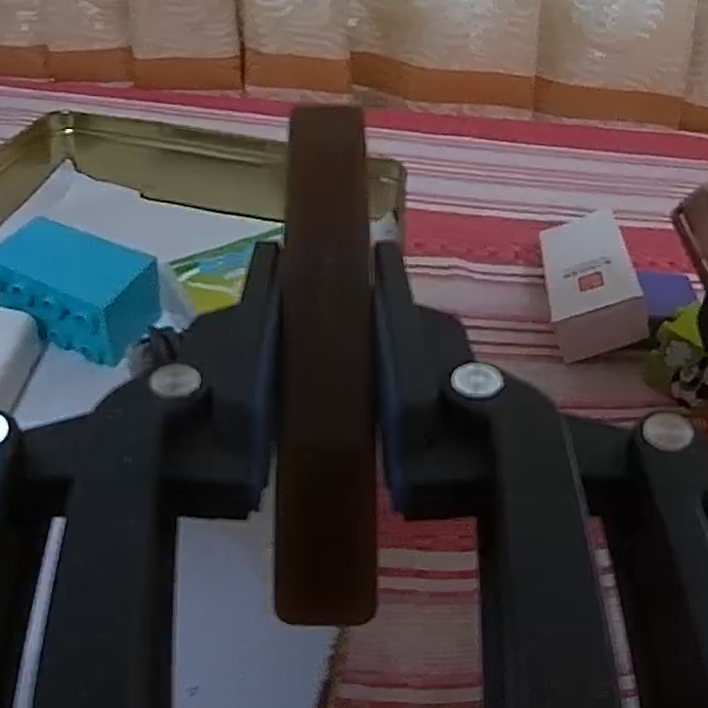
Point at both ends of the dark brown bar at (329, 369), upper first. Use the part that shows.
(331, 105) and (326, 627)
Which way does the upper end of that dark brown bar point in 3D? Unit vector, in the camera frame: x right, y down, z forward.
[-0.01, -0.97, 0.24]
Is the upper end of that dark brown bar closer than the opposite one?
No
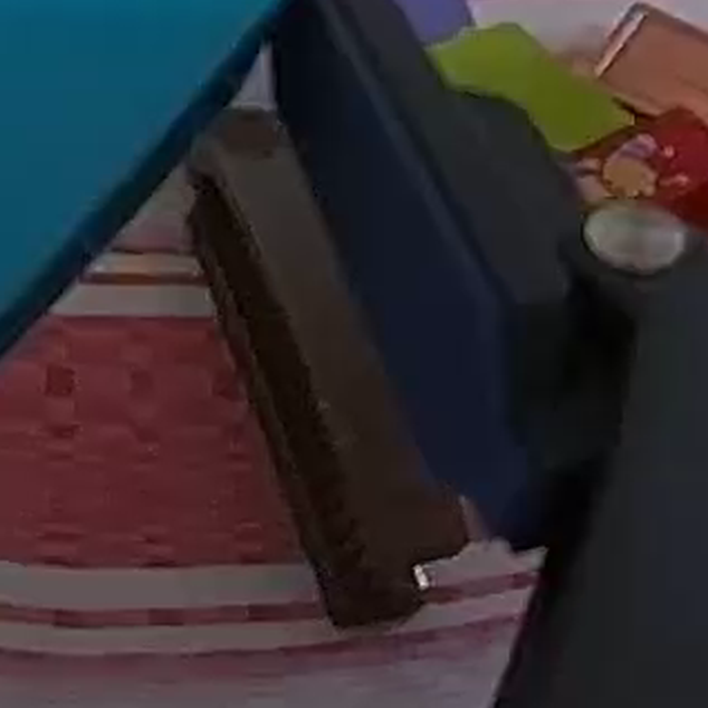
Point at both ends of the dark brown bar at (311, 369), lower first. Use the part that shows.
(402, 619) and (215, 116)
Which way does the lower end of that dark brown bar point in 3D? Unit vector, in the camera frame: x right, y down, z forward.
[0.34, 0.80, -0.50]
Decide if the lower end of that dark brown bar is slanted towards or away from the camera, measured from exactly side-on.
Towards
